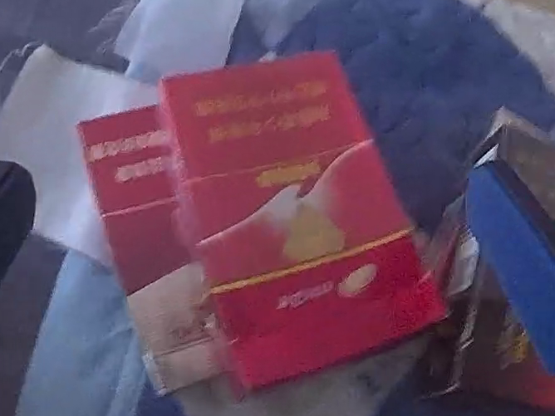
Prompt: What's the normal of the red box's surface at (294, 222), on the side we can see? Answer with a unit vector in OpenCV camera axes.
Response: (0.19, -0.30, -0.93)

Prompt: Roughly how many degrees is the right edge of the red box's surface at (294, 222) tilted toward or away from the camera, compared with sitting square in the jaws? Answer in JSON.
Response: {"direction": "away", "degrees": 7}

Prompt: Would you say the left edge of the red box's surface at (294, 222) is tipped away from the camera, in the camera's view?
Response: no

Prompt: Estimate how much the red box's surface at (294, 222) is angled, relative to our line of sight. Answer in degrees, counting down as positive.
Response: -16

